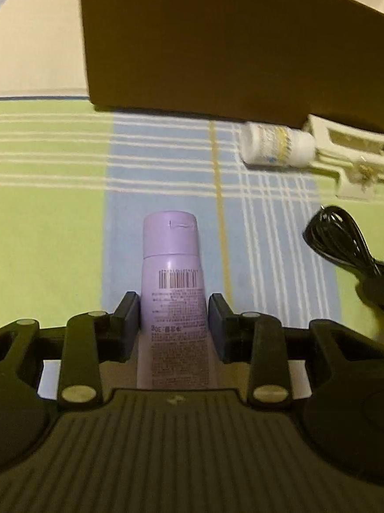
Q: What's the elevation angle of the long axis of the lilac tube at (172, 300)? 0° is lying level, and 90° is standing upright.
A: 1 degree
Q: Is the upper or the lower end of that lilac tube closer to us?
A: The lower end
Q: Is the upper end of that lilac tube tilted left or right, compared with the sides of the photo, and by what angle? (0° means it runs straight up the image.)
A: 1 degree left
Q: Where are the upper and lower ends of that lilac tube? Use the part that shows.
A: (171, 211) and (173, 389)
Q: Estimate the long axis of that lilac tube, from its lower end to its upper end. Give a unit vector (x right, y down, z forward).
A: [-0.03, -0.96, 0.28]
